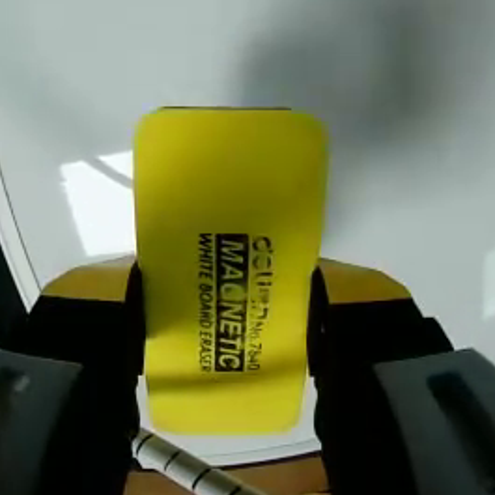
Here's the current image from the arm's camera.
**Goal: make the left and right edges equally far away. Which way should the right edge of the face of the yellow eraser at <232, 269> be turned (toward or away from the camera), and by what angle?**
turn it toward the camera by 2°

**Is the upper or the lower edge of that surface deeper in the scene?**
lower

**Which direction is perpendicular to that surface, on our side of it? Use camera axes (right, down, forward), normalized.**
(0.07, 0.33, -0.94)

